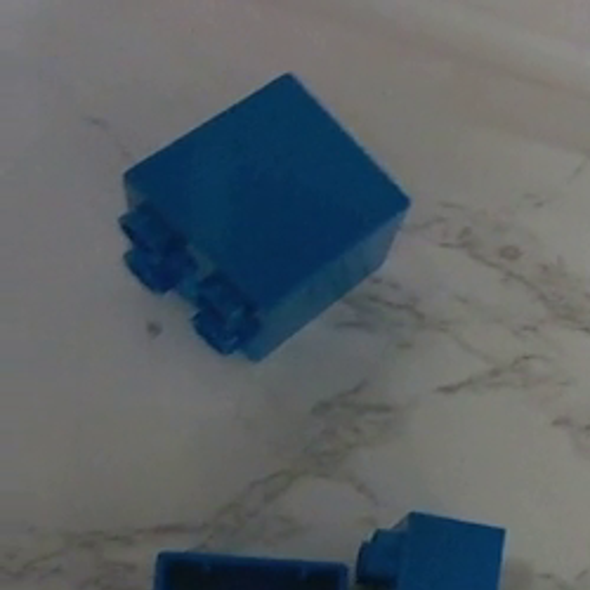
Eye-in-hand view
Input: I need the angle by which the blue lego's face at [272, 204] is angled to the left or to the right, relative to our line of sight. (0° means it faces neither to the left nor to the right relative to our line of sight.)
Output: right by 8°
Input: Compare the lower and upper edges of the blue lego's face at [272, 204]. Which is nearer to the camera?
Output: lower
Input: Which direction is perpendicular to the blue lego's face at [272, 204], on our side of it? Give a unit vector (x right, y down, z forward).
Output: x=0.12, y=-0.35, z=-0.93
